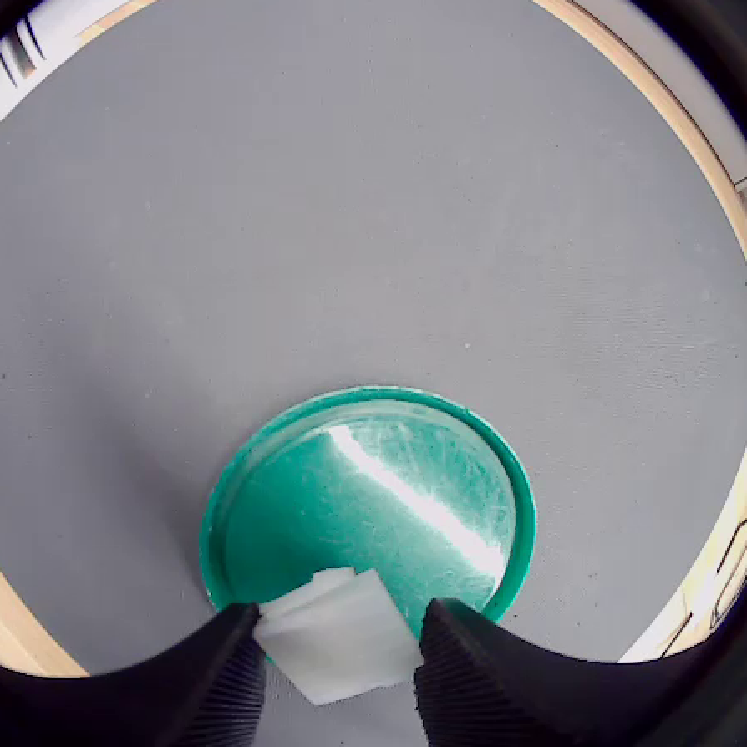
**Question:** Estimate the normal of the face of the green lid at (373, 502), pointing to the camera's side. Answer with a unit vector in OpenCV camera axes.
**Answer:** [0.13, -0.07, -0.99]

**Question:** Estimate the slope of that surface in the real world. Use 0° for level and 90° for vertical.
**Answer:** 2 degrees.

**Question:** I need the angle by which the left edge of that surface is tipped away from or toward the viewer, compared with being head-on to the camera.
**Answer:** Toward by 7 degrees.

